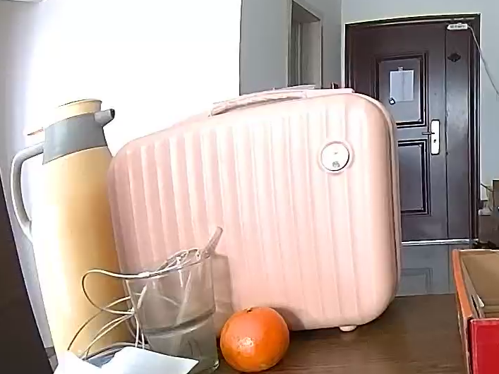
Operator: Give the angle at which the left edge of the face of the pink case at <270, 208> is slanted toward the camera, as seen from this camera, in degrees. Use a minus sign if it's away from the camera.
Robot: -17
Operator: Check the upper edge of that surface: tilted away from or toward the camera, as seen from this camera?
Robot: Toward the camera
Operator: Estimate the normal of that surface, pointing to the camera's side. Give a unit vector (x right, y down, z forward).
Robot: (-0.33, 0.09, -0.94)
